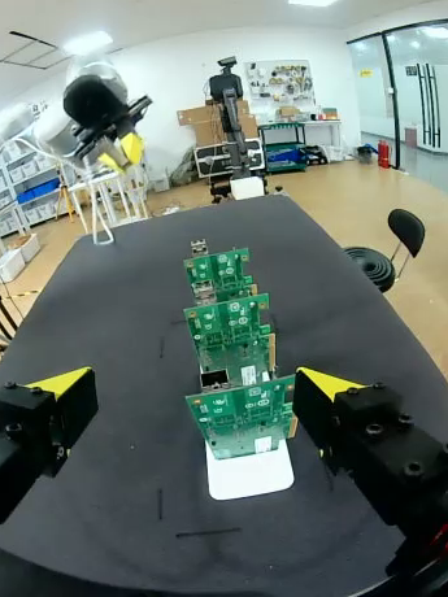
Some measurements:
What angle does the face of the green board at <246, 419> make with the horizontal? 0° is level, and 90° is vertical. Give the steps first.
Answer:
Normal (right, down, forward): [0.12, 0.60, -0.79]
Up: [-0.14, -0.77, -0.62]
Result: 89 deg.
